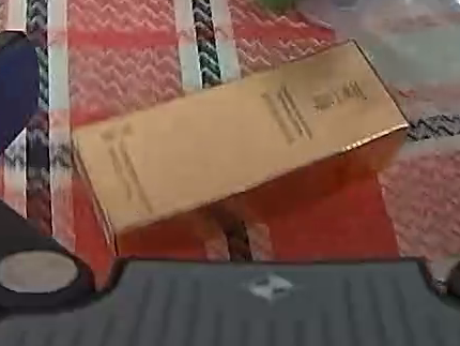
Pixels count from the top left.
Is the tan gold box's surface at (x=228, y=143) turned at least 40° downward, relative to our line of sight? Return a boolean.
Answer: false
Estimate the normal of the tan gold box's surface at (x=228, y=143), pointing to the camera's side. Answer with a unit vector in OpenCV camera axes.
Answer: (0.10, -0.38, -0.92)
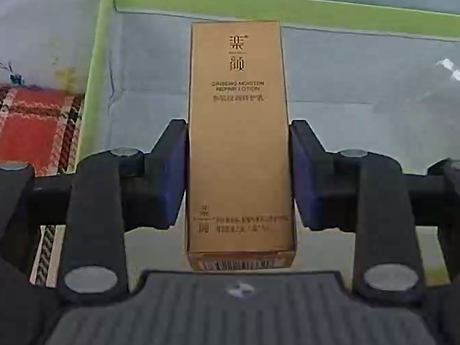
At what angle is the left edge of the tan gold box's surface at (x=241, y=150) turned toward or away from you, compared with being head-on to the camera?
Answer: toward me by 3°
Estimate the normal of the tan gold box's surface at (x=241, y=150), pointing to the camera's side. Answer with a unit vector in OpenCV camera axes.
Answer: (0.02, -0.35, -0.94)
